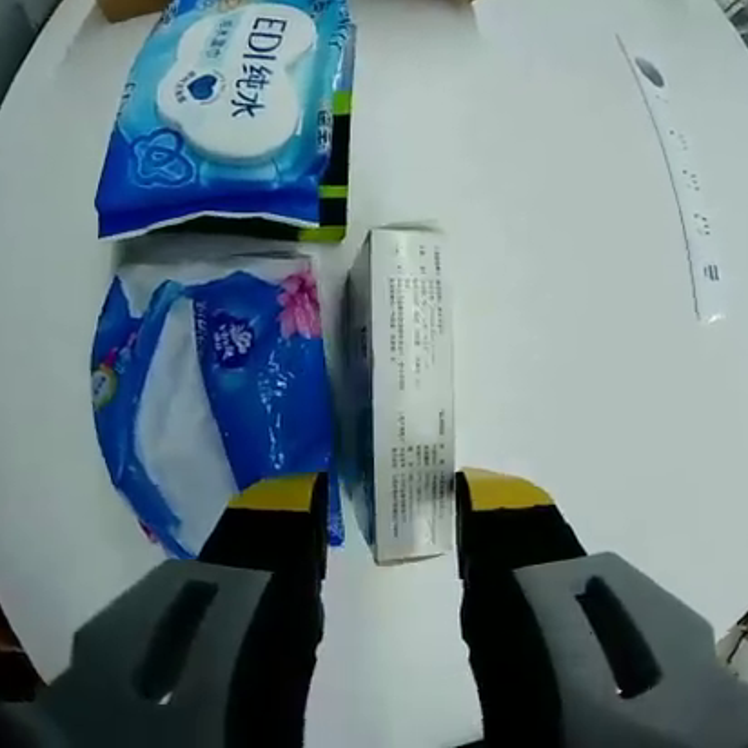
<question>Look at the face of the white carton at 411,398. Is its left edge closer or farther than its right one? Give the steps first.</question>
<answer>Normal (right, down, forward): x=0.18, y=0.04, z=-0.98
Result: Closer</answer>
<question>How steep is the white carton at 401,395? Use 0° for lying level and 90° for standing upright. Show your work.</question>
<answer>Ends: lower 403,561; upper 397,227
Axis, upper to lower (right, down, forward): x=0.02, y=1.00, z=0.03
Up: x=0.13, y=0.03, z=-0.99
Result: 1°</answer>
